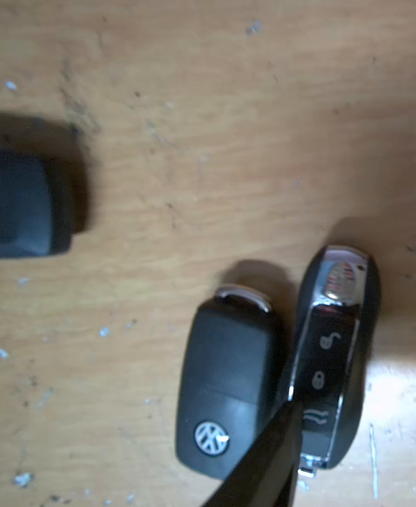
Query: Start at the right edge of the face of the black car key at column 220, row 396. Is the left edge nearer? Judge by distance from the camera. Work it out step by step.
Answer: Normal (right, down, forward): [-0.52, 0.12, -0.84]
Result: nope
